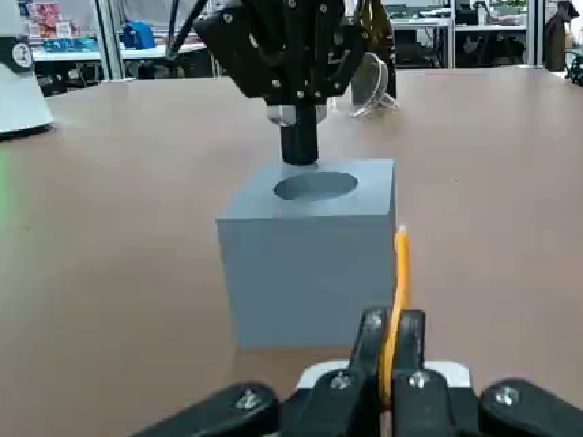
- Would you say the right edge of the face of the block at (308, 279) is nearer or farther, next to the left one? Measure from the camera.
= nearer
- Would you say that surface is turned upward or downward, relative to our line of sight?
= down
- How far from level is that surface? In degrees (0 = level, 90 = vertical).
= 87°
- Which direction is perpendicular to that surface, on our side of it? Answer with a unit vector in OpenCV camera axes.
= [-0.19, 0.44, -0.88]
